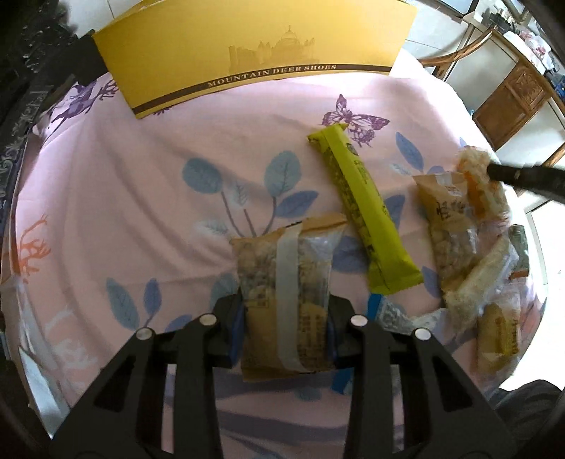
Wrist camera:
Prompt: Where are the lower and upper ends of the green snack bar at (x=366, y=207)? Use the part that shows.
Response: (x=398, y=293) and (x=325, y=126)

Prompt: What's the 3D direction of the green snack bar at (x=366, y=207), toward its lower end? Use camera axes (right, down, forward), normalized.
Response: x=0.30, y=0.92, z=-0.26

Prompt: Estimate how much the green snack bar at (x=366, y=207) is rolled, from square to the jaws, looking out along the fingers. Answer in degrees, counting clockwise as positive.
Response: -21

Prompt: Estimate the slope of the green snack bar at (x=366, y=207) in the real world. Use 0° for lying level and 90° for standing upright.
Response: 1 degree

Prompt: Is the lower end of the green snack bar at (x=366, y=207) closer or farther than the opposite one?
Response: closer

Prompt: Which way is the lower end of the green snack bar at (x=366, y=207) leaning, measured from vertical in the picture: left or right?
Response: right

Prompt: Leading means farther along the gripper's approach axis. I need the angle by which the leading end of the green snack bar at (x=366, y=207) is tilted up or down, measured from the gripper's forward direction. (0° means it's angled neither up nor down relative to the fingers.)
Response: 57 degrees up

